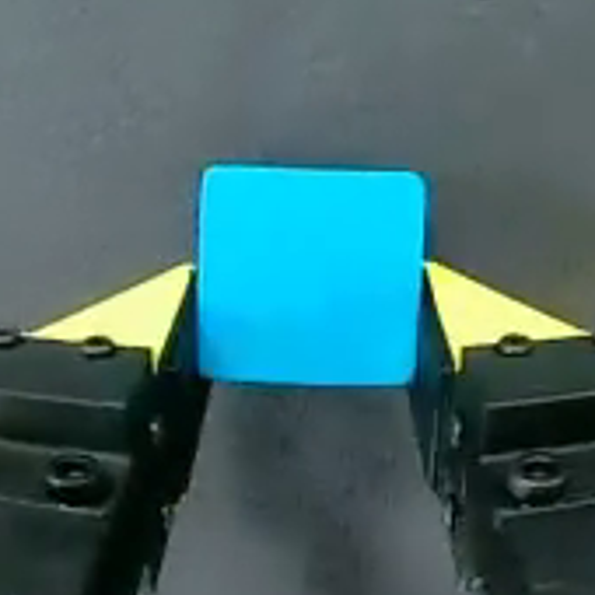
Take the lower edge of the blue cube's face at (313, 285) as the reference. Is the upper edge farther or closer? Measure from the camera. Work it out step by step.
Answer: Normal (right, down, forward): x=-0.01, y=0.20, z=-0.98
Result: Closer.
